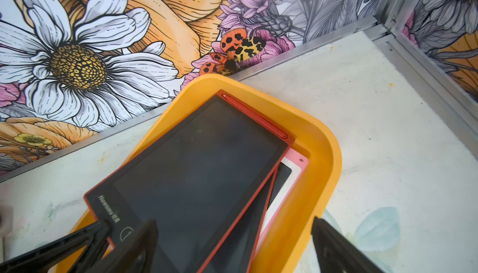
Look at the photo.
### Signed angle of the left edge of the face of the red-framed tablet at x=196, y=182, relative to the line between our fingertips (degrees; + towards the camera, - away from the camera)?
0

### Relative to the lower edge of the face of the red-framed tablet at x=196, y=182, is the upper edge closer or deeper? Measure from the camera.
Deeper.

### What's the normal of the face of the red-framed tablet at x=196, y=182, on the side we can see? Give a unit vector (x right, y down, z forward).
(0.02, -0.55, -0.84)

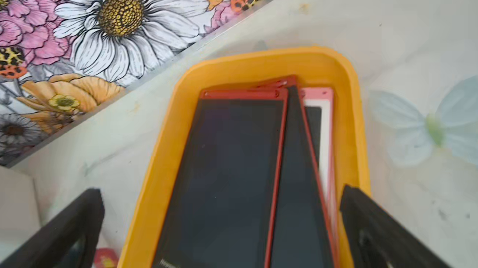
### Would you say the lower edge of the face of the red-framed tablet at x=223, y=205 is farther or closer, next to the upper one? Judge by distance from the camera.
Closer.

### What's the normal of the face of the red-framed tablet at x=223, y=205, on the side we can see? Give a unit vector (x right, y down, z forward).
(-0.45, -0.37, -0.81)

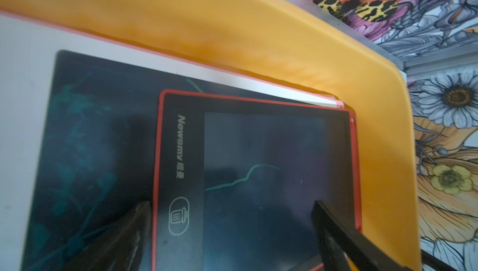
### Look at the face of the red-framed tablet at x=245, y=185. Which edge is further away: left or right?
Right.

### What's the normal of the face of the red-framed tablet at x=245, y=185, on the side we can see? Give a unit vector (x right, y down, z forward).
(0.51, -0.02, -0.86)

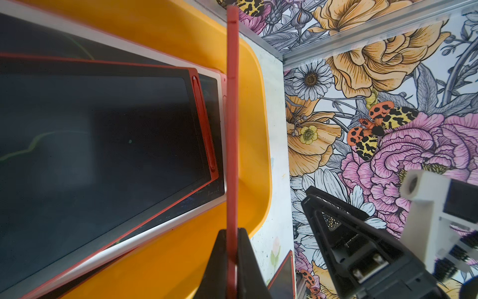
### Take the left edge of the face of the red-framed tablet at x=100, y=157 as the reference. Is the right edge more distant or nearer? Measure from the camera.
More distant.

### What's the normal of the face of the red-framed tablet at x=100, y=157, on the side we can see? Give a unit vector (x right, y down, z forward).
(0.77, -0.03, -0.64)

